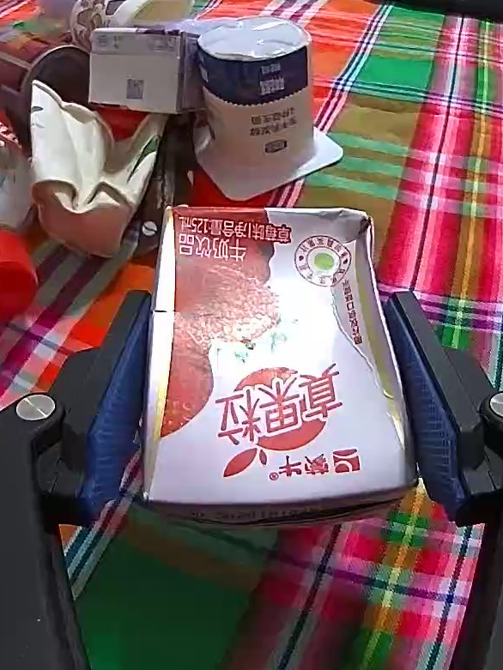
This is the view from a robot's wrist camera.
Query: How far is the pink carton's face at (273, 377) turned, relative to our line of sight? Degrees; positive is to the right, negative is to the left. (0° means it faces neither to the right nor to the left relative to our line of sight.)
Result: 2
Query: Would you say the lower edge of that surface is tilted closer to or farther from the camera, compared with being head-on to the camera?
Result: closer
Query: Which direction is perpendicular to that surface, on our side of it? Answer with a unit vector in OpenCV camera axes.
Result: x=-0.01, y=-0.49, z=-0.87
